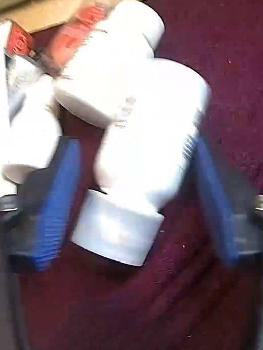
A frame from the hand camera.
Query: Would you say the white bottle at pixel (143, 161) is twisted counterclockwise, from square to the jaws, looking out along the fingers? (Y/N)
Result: N
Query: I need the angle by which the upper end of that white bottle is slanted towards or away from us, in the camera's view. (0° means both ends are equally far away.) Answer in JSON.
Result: {"direction": "away", "degrees": 6}
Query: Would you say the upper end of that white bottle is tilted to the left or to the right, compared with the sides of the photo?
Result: right
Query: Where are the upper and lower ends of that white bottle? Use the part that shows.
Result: (181, 64) and (102, 256)
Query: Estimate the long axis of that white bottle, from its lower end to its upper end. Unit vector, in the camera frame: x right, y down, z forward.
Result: [0.38, -0.92, 0.04]
